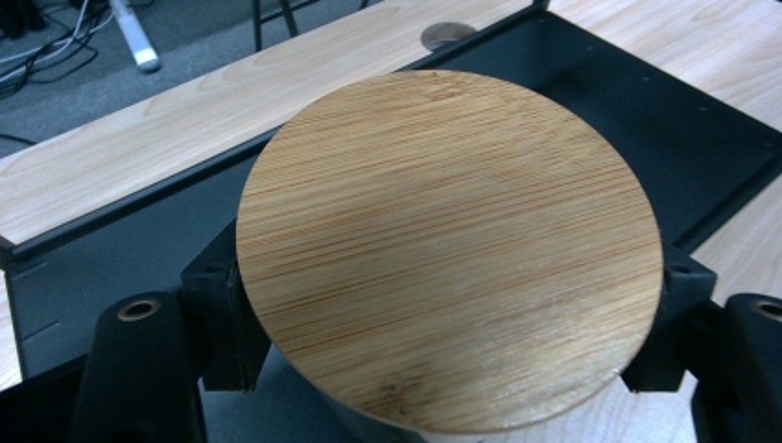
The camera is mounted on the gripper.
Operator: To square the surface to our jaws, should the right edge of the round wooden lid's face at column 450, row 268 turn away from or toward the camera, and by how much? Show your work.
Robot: Normal (right, down, forward): [0.02, -0.52, -0.85]
Line between the fingertips: [1.00, 0.00, 0.00]
Result: turn it toward the camera by 1 degree
